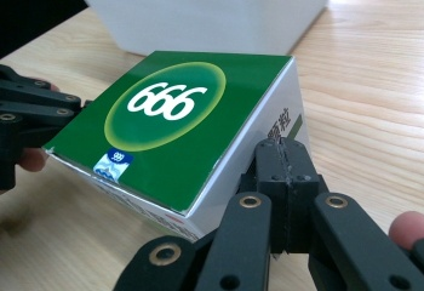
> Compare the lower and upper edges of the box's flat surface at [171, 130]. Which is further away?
Upper
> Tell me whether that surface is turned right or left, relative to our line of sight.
Left
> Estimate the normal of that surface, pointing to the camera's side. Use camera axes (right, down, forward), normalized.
(-0.33, -0.61, -0.72)
